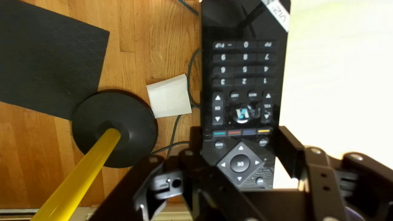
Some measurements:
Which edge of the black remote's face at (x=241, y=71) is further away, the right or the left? right
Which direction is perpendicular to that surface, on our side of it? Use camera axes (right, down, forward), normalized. x=0.10, y=0.26, z=-0.96
